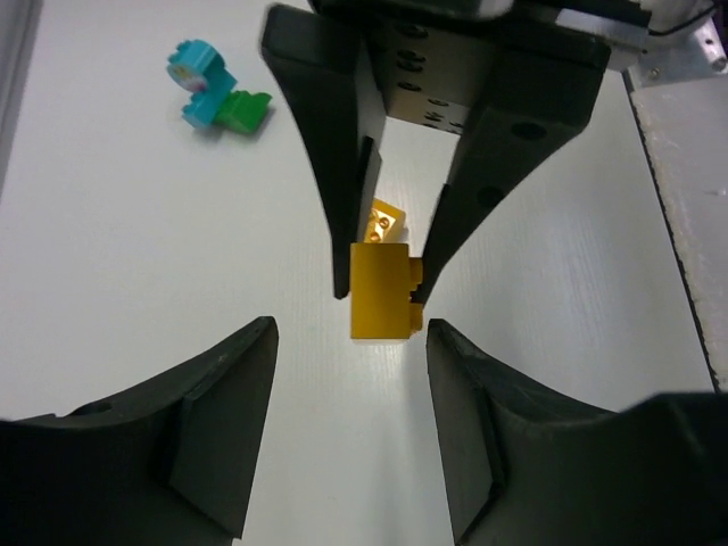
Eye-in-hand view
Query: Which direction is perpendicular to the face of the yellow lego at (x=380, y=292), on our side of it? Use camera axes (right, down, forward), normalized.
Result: (-0.03, -0.18, -0.98)
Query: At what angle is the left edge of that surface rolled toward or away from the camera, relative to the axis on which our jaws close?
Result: 1 degree away.
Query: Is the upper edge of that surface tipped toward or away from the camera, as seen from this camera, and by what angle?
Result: 8 degrees away.
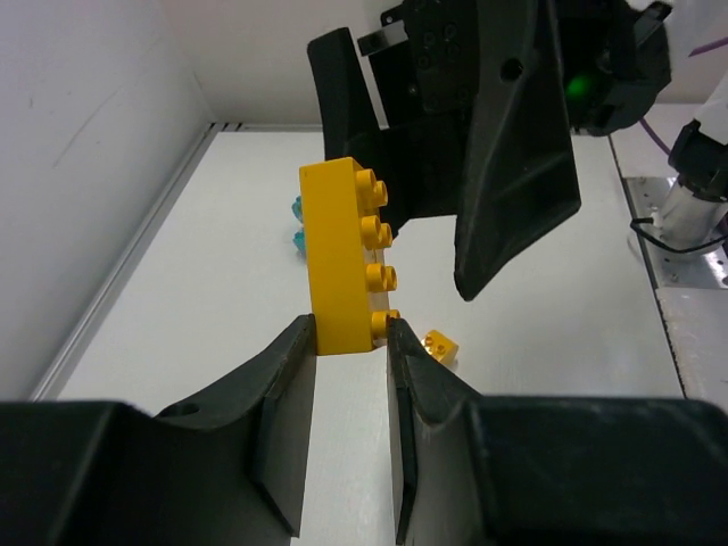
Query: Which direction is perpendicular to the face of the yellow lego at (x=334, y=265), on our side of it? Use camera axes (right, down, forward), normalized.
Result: (-0.18, -0.03, -0.98)
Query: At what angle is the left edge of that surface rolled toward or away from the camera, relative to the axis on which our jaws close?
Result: 9 degrees away.
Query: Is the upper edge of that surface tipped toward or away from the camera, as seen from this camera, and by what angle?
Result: 3 degrees away.
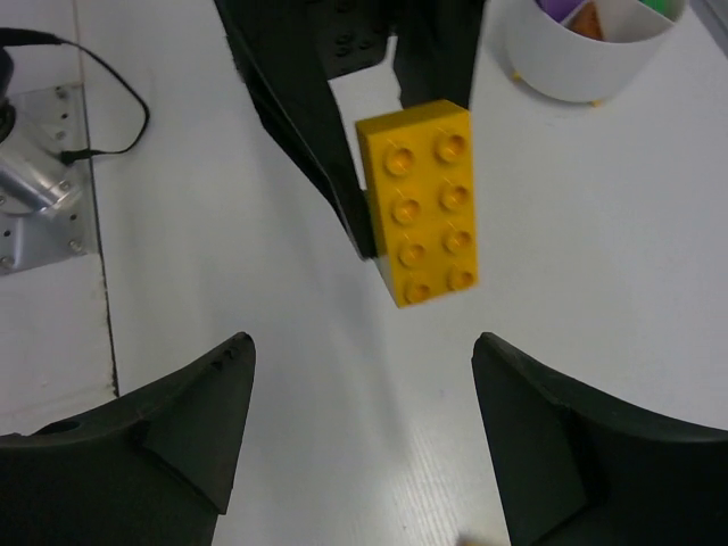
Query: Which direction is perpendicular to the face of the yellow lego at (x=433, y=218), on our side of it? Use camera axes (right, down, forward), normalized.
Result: (0.15, 0.49, -0.86)
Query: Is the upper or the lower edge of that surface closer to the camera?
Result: Upper.
